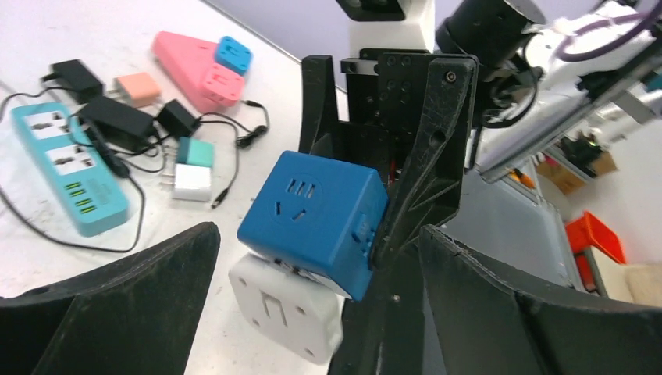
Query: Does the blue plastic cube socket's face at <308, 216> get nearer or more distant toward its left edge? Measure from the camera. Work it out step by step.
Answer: Normal (right, down, forward): [-0.33, -0.50, -0.80]
Result: more distant
